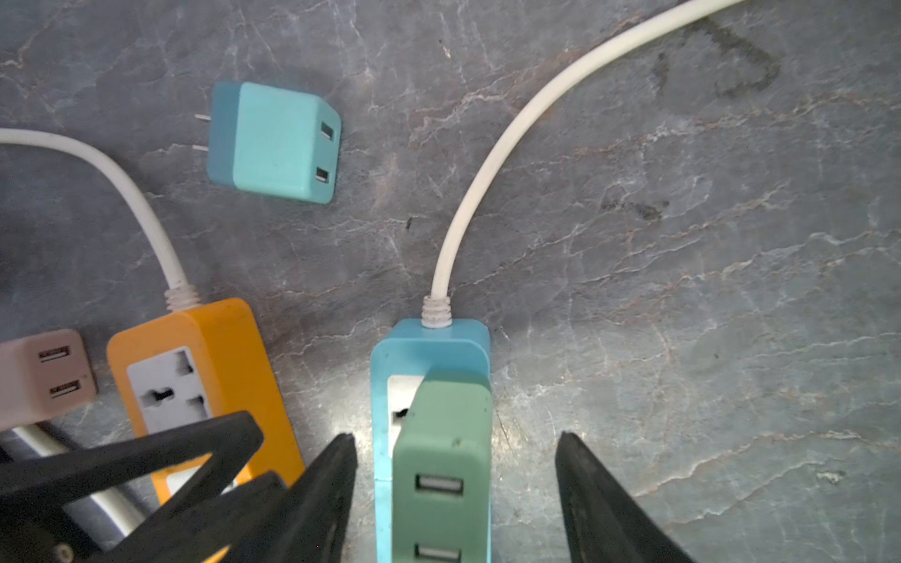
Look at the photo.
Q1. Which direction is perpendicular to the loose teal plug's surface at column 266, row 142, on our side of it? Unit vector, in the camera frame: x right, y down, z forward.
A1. x=-0.05, y=0.13, z=-0.99

